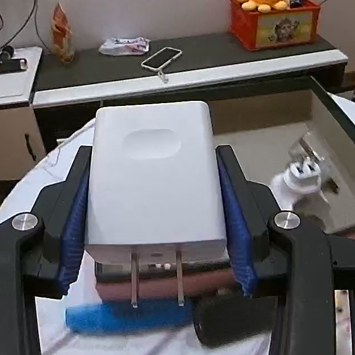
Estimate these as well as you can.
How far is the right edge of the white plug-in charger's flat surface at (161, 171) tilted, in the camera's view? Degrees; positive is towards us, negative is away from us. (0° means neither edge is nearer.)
3
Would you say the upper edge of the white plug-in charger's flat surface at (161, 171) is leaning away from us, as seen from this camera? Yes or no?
Yes.
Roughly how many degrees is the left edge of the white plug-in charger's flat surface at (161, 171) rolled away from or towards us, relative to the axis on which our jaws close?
5° away.
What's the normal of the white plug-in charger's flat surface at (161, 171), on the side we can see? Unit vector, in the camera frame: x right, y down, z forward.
(-0.02, -0.49, -0.87)
